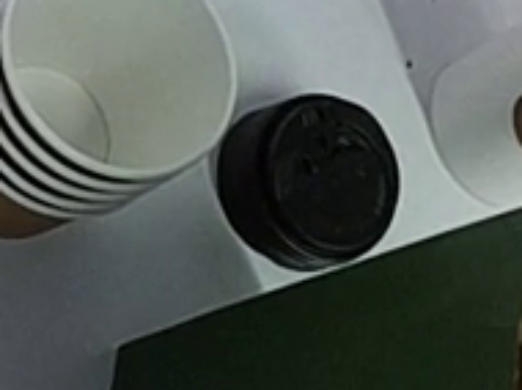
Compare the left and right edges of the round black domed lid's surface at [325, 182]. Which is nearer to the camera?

Left

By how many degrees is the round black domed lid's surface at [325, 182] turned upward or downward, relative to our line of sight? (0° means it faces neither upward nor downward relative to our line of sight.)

12° up

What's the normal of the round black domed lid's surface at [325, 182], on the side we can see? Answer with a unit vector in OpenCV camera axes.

[0.51, -0.16, -0.84]

